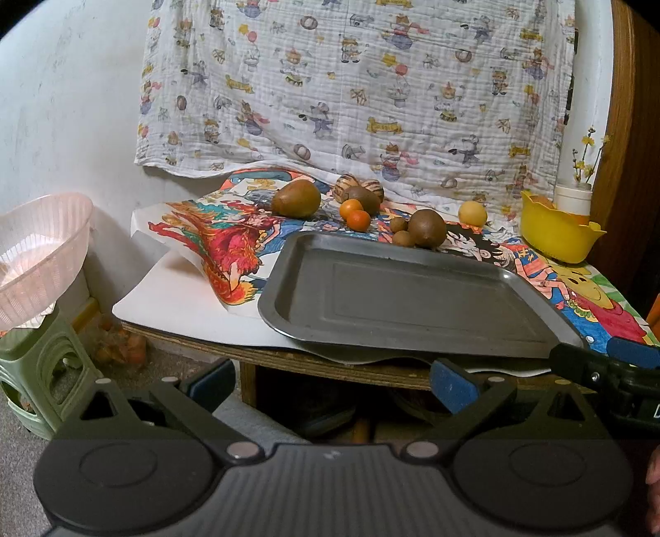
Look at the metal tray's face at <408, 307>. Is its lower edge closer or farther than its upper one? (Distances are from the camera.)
Closer
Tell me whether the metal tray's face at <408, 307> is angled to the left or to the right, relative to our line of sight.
To the right
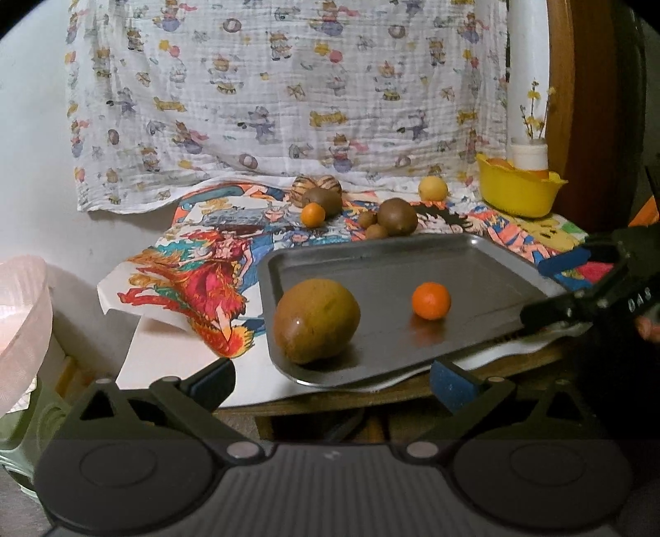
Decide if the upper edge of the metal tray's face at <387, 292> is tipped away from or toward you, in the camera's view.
Away from me
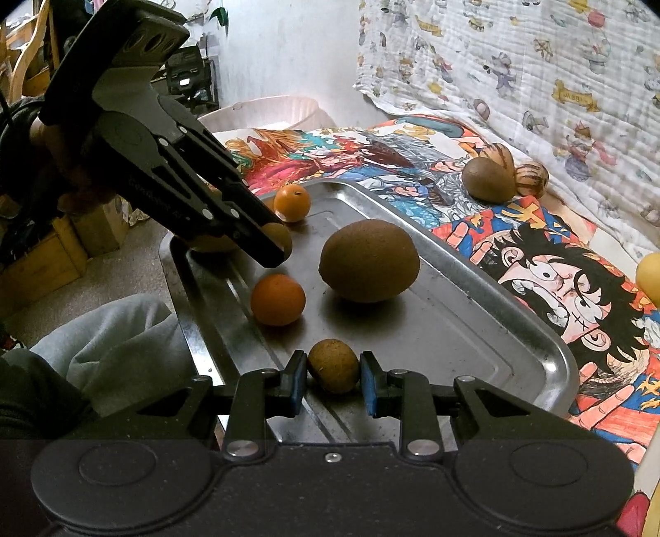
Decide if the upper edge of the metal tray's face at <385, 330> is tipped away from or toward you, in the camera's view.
Away from me
